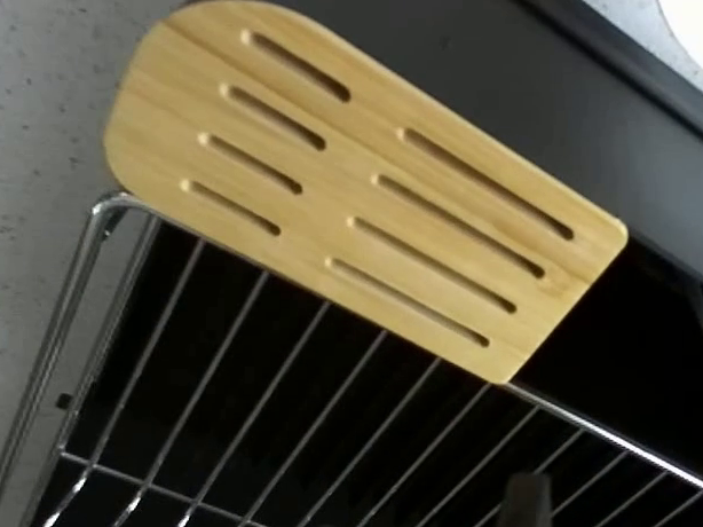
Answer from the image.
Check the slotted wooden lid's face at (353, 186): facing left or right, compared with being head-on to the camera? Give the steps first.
Normal (right, down, forward): x=-0.22, y=0.53, z=-0.82
Result: left
